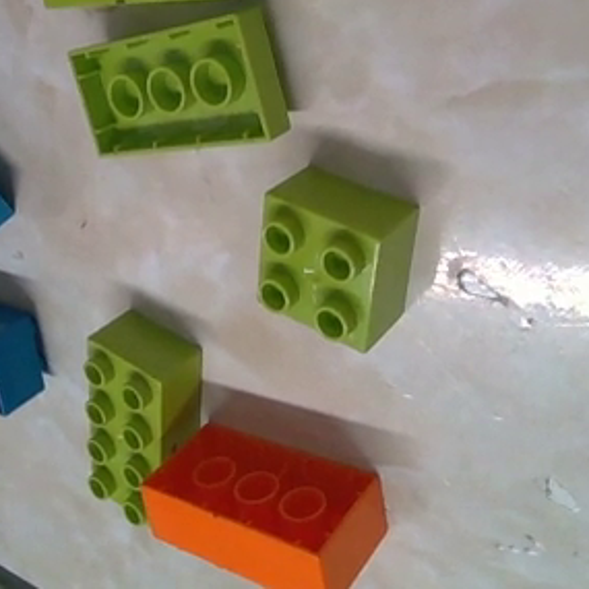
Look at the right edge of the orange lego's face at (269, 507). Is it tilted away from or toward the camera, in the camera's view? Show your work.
Normal (right, down, forward): [-0.17, -0.87, -0.45]
Result: Toward

